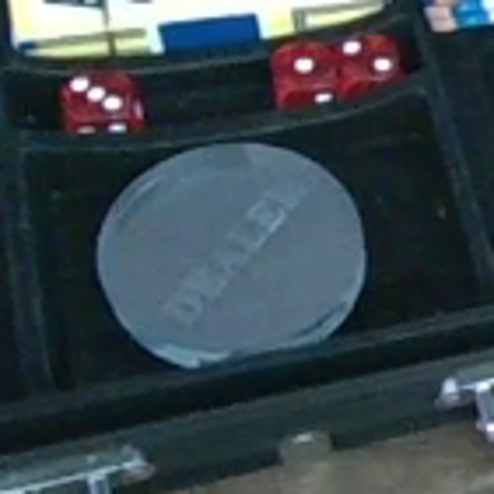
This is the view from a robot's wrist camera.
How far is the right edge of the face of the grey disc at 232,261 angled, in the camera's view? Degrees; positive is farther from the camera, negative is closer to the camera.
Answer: -10
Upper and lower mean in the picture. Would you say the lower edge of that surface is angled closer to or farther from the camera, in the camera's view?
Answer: Closer.
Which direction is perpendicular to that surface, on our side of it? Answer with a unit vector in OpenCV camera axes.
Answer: [-0.14, -0.51, -0.85]
